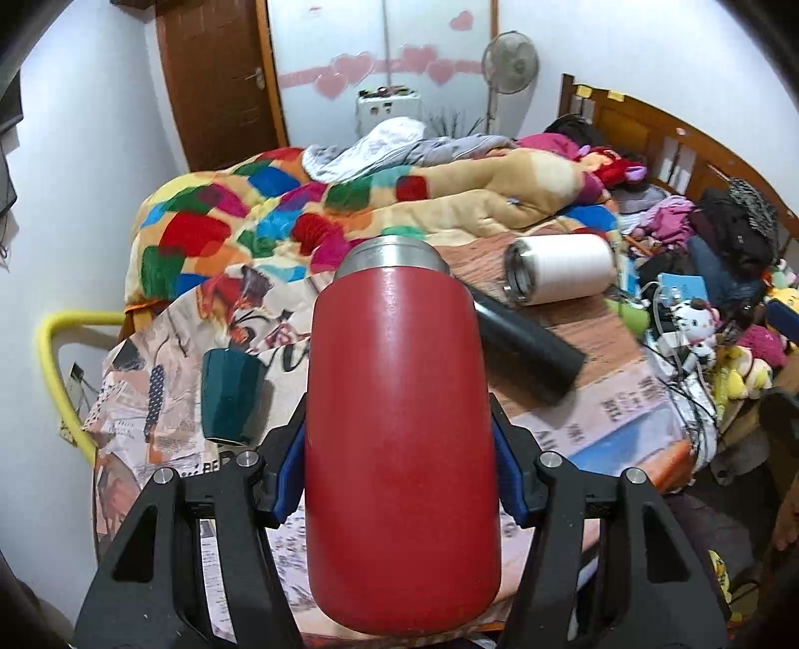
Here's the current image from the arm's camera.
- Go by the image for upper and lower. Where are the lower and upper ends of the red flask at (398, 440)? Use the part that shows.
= (405, 636) and (393, 236)
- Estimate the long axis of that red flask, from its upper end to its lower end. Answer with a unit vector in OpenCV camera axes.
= [0.03, 0.91, -0.42]
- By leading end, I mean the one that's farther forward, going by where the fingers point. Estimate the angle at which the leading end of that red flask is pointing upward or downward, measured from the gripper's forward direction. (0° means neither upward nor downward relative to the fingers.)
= 49 degrees up.
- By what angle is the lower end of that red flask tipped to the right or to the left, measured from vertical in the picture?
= 2 degrees right.
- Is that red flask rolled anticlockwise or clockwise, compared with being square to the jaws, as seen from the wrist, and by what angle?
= 2 degrees anticlockwise.
